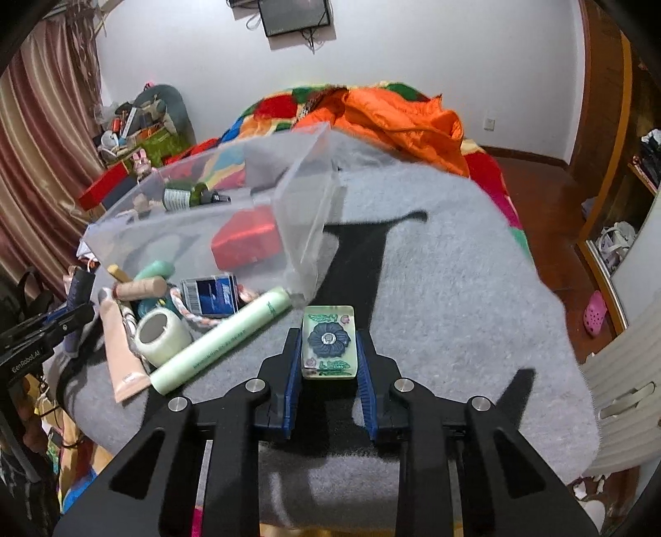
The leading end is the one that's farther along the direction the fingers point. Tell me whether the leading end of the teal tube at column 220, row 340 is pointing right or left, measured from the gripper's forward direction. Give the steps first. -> Ends: right column 287, row 292; left column 154, row 387
Axis, left to right (right, down, forward): [0.74, -0.53, 0.41]
Fingers: [-0.02, -0.23, 0.97]
Result: Right.
